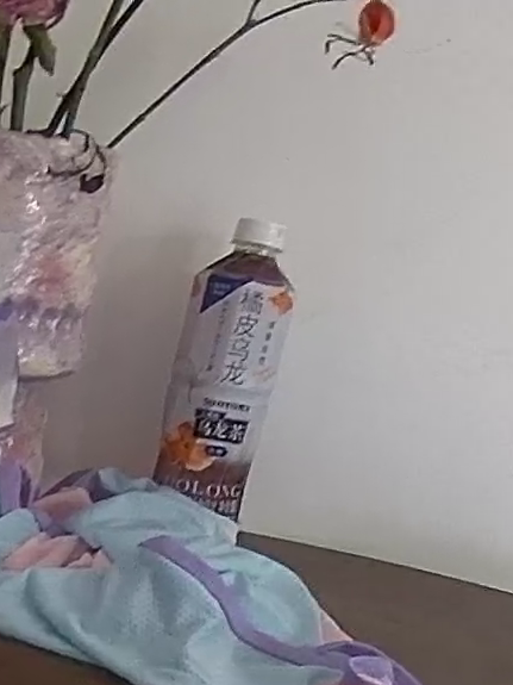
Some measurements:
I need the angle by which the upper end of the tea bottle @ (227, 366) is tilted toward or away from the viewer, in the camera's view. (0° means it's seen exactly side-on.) toward by 2 deg
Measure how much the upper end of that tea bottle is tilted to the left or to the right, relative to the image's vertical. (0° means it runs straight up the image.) right by 14 deg
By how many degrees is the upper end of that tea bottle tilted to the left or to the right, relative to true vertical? right by 1 deg
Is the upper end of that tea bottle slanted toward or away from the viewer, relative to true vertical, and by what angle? away by 3 deg
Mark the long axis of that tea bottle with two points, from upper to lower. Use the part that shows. (266, 221) and (191, 513)
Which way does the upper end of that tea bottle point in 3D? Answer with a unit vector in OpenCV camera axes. [0.23, -0.97, 0.00]
